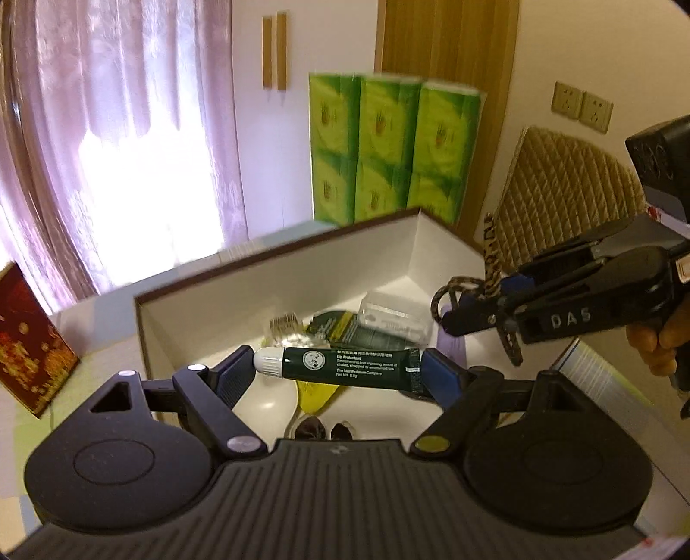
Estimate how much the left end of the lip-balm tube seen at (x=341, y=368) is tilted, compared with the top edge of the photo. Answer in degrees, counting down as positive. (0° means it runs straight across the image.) -4
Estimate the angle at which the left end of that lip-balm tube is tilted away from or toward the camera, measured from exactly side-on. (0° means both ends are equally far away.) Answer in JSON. {"direction": "toward", "degrees": 3}
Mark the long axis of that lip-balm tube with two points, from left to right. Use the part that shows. (x=252, y=359) and (x=431, y=372)
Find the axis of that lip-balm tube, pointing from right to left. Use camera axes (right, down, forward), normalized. x=-1.00, y=-0.08, z=-0.03
